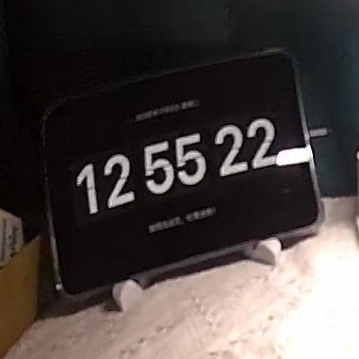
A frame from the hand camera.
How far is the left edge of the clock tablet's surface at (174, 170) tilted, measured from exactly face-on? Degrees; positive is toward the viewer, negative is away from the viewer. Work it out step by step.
Normal (right, down, forward): x=-0.11, y=-0.26, z=-0.96
Result: -7
